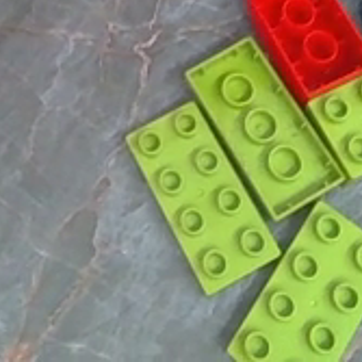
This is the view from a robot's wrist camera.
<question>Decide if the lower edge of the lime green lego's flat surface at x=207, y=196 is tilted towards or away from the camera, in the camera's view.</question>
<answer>towards</answer>
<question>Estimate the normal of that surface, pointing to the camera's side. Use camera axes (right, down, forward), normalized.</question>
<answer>[0.00, -0.16, -0.99]</answer>
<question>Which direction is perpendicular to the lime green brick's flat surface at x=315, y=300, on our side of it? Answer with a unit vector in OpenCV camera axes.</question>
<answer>[0.02, -0.16, -0.99]</answer>
